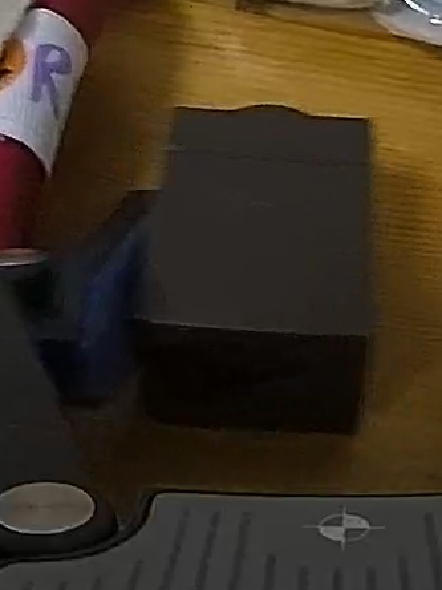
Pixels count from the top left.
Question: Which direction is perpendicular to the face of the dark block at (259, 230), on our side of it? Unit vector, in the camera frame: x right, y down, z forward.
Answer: (-0.02, -0.59, -0.80)

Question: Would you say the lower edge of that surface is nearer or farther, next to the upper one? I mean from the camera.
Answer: nearer

